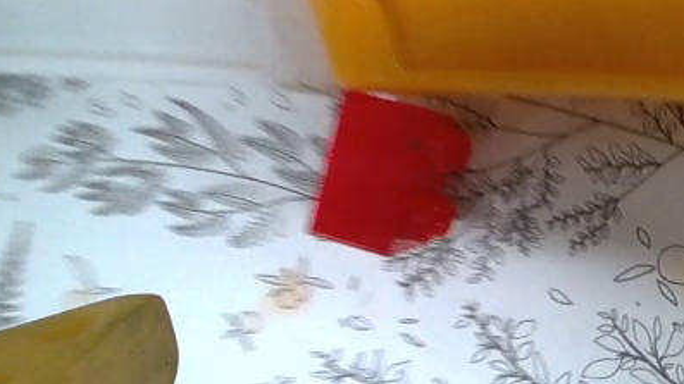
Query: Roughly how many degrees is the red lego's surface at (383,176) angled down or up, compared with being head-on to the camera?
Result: up by 1 degree
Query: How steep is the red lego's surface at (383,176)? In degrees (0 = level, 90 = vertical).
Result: 1 degree
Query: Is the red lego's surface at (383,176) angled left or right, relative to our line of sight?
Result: left
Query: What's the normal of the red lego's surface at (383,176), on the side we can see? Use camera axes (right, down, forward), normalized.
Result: x=-0.38, y=0.00, z=-0.92
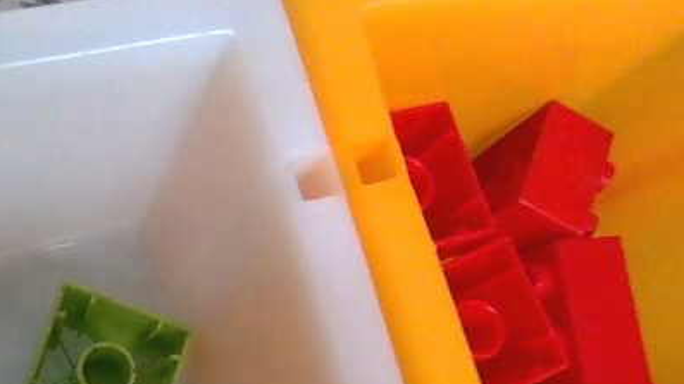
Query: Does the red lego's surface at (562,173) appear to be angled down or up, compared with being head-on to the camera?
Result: up
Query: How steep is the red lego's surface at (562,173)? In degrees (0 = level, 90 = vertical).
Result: 0 degrees
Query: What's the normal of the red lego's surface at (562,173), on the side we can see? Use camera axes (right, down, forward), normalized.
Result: x=0.42, y=-0.39, z=-0.82
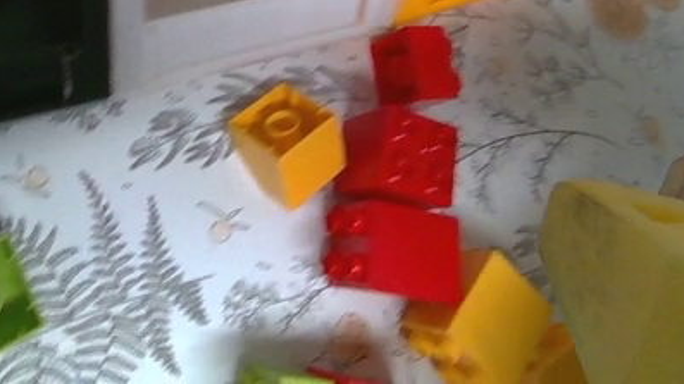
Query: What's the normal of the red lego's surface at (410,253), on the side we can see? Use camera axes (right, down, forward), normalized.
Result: x=0.46, y=-0.07, z=-0.89
